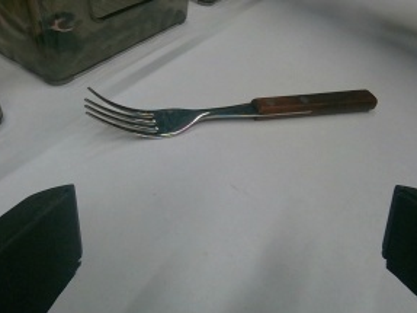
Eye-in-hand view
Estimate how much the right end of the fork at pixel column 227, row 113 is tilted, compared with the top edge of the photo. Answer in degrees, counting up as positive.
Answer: 6
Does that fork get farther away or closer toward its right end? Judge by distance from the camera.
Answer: Farther away
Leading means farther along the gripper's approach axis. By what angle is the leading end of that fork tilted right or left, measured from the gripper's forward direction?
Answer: 74 degrees right
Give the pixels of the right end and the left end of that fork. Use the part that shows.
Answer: column 377, row 97 and column 88, row 129
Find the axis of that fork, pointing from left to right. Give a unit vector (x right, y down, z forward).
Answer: [0.95, -0.14, 0.27]
